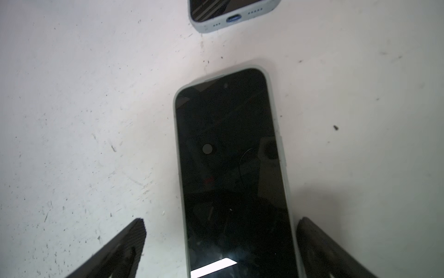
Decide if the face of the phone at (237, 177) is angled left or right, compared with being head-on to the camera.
left

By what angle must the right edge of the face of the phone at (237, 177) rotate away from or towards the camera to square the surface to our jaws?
turn it 18° away from the camera

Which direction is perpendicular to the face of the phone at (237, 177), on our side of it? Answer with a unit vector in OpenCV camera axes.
x=-0.30, y=-0.08, z=-0.95

